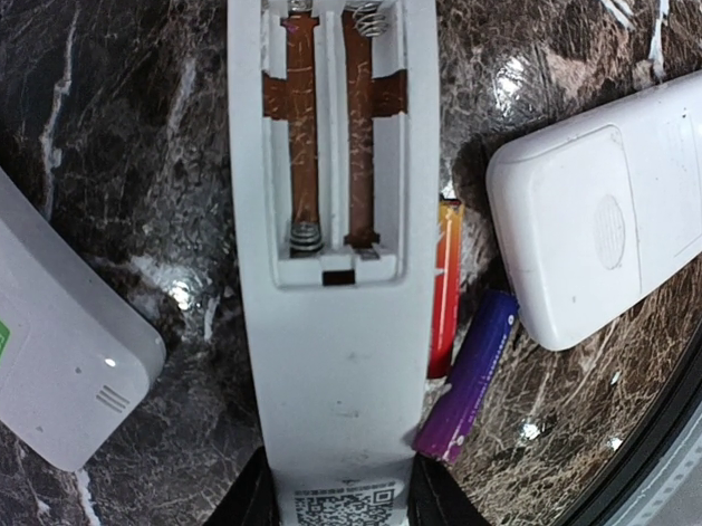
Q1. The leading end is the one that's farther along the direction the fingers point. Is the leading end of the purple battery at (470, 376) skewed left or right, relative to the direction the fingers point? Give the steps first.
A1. Ends: upper (505, 293); lower (430, 457)
Axis, lower to upper (right, down, forward): (0.48, -0.79, 0.38)
Fingers: (-0.03, -0.41, 0.91)
Result: right

